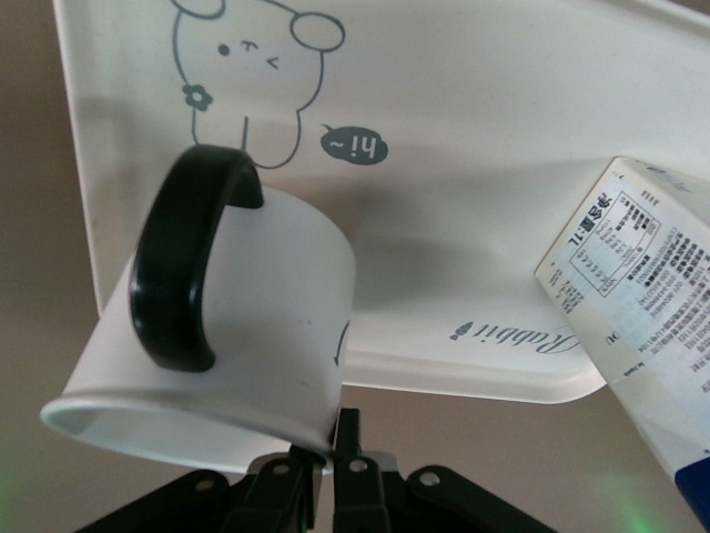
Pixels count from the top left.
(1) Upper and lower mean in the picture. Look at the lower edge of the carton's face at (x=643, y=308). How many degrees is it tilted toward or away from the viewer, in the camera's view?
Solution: toward the viewer by 6 degrees
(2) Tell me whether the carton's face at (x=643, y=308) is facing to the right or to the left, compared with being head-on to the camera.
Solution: to the left
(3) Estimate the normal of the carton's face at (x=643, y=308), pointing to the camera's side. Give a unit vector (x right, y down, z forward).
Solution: x=-0.94, y=-0.13, z=-0.33
